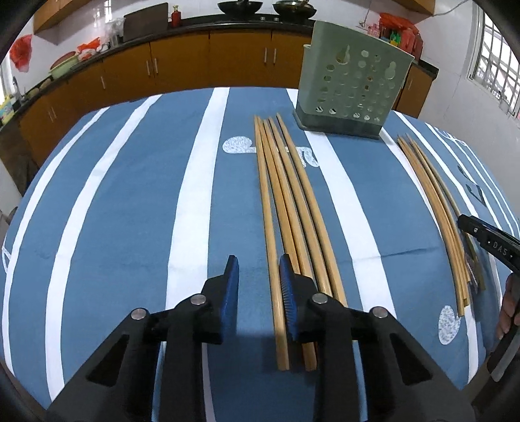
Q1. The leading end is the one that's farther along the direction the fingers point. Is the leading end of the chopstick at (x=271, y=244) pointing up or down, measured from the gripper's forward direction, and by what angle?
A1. 39 degrees up

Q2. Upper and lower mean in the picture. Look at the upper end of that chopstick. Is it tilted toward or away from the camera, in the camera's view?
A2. Away from the camera

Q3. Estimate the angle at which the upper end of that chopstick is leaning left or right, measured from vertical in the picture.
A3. 6 degrees left

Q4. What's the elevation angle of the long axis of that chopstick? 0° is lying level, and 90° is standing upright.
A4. 0 degrees

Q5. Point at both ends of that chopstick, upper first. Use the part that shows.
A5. (x=255, y=116) and (x=283, y=370)

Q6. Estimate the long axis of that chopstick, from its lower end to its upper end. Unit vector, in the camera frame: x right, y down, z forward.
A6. x=-0.07, y=-0.81, z=0.58

